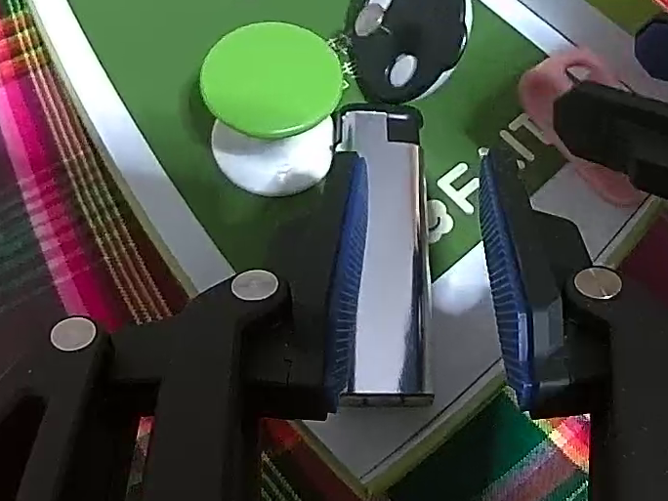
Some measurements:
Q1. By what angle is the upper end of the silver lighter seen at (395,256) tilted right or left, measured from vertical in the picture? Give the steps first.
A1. Ends: upper (392,105); lower (399,405)
Result: 1° left

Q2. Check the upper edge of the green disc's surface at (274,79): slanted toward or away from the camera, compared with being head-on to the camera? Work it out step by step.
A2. Normal (right, down, forward): [0.07, -0.37, -0.93]
Result: away from the camera

